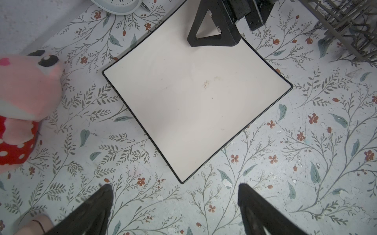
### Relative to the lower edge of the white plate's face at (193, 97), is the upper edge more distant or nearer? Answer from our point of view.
More distant

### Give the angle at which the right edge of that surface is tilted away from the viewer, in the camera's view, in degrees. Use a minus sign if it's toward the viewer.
3

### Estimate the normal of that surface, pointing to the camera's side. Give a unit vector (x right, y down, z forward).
[0.02, -0.09, -1.00]

